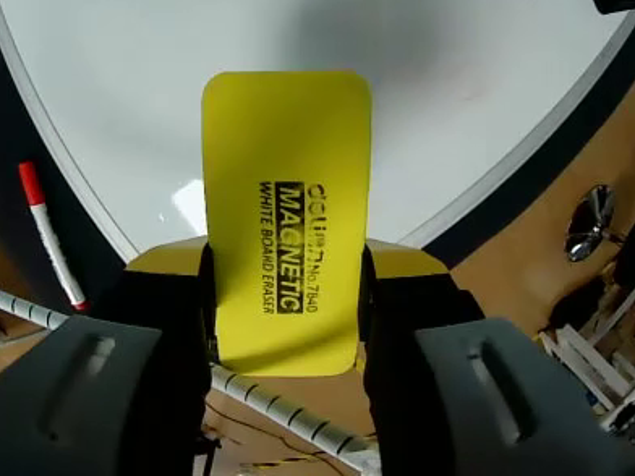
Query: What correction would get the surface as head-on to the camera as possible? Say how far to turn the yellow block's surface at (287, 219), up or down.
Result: turn it 18° up
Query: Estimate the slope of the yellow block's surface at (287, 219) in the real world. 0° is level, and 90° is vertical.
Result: 6°
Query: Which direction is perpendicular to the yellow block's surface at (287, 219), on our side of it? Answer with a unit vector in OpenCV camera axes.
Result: (0.10, 0.36, -0.93)
